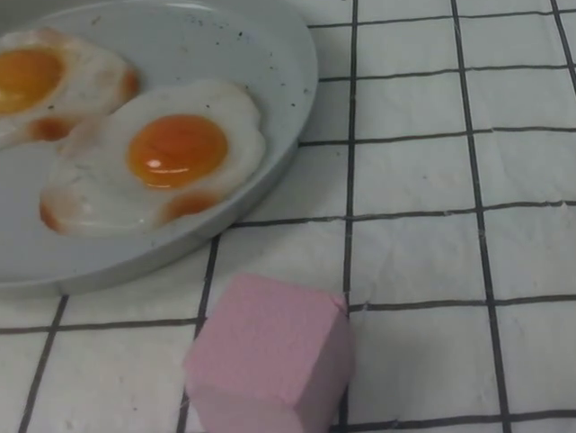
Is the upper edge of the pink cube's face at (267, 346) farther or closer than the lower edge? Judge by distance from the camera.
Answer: Farther
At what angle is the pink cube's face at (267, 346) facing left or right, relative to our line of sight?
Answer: 13° left
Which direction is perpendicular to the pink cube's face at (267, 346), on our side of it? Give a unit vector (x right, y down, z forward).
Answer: x=-0.17, y=-0.61, z=-0.78
